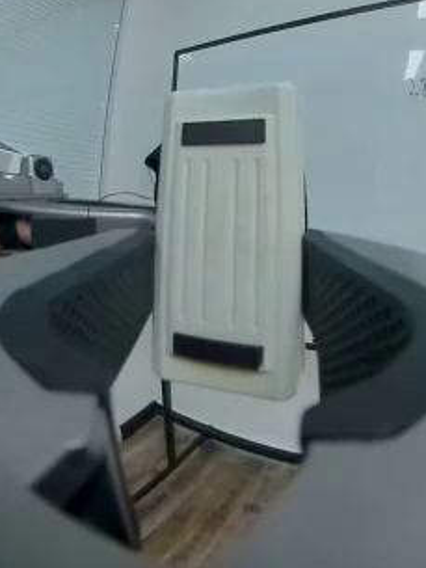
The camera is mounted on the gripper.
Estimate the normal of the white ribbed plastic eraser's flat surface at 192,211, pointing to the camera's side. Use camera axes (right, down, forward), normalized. (-0.39, 0.29, -0.87)
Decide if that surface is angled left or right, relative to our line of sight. Left.
